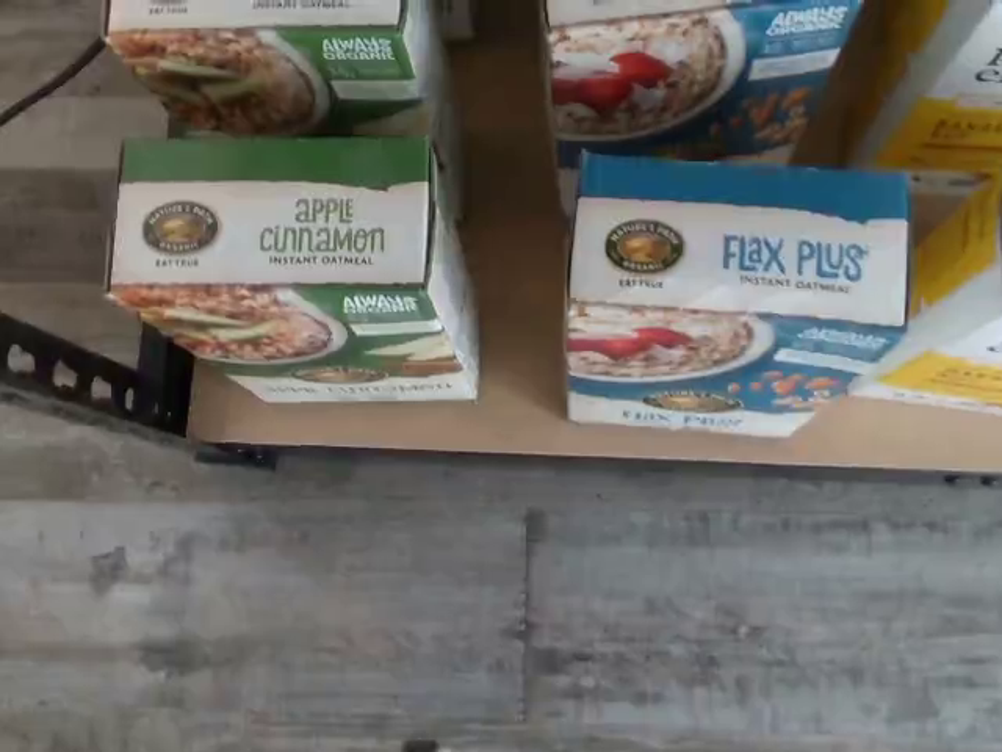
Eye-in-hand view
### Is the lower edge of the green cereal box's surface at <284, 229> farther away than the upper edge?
no

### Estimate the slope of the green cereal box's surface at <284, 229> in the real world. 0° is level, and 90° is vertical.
4°

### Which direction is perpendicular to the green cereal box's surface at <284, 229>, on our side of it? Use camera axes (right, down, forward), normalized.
[-0.06, -0.25, -0.97]

